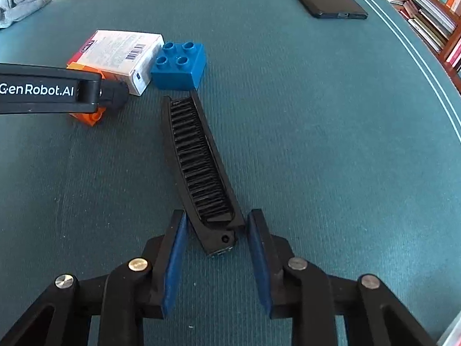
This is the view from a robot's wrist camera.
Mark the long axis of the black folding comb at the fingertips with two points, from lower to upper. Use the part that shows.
<223, 252> and <176, 94>
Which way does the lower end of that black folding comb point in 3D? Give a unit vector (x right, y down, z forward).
(0.31, 0.89, -0.34)
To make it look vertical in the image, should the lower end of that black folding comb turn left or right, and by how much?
Turn it left by 17 deg.
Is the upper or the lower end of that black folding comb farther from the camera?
Upper.
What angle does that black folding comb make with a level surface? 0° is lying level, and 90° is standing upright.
2 deg.
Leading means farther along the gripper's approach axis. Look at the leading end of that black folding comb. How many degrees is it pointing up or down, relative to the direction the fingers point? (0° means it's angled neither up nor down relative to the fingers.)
Up by 49 deg.
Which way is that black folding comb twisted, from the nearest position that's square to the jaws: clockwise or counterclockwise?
Counterclockwise.
